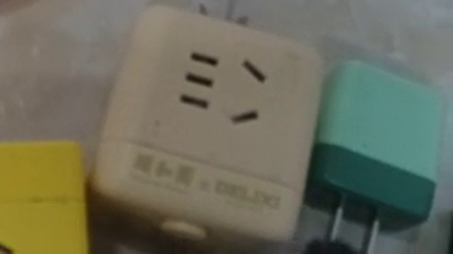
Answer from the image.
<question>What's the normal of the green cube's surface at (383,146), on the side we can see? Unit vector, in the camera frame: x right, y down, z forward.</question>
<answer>x=0.25, y=-0.29, z=-0.92</answer>
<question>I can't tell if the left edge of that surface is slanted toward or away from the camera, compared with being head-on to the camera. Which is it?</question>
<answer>toward the camera</answer>
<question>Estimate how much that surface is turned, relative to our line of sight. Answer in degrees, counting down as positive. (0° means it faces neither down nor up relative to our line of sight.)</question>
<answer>-18</answer>
